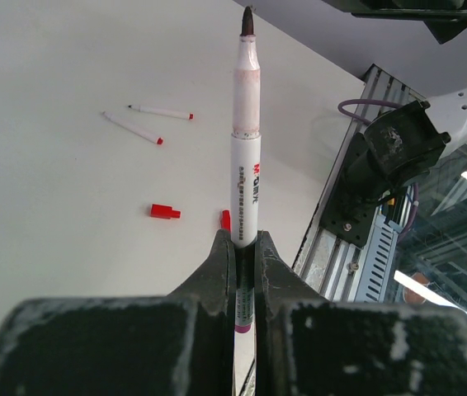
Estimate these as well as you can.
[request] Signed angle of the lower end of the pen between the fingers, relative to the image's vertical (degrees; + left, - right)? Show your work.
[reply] Ends: lower 244,332; upper 246,6
Result: 0
